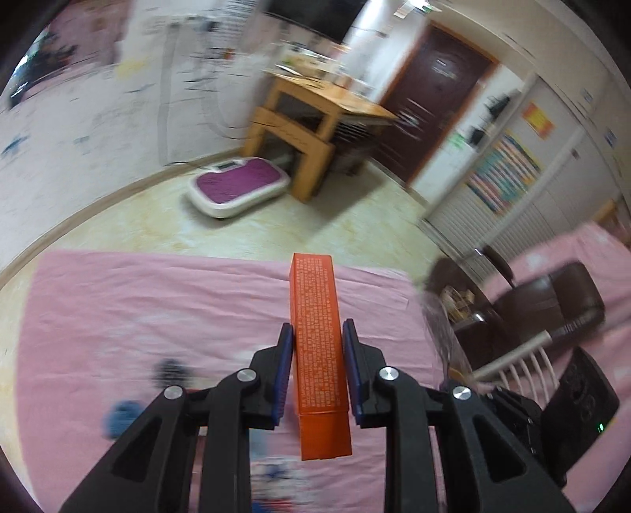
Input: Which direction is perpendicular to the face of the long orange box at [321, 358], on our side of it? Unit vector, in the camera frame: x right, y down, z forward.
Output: [0.11, -0.63, -0.77]
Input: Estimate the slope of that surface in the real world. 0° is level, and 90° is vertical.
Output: 17 deg
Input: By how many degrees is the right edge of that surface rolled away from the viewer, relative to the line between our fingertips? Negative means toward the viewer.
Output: 6
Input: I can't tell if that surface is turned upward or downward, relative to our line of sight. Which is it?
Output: Upward
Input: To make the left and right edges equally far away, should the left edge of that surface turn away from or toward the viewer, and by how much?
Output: Turn it 8 deg away from the viewer
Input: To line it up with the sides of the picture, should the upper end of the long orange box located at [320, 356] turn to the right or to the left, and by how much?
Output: Turn it 6 deg to the right
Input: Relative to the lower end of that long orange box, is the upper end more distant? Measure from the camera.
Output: Yep
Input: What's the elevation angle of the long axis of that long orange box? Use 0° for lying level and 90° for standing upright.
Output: 0 deg
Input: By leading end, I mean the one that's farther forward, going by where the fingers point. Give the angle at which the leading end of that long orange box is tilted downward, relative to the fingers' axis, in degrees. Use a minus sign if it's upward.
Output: -39
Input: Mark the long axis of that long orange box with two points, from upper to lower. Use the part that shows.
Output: [310, 252] and [330, 458]
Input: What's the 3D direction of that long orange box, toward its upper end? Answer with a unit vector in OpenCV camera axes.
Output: [-0.08, -0.77, 0.63]
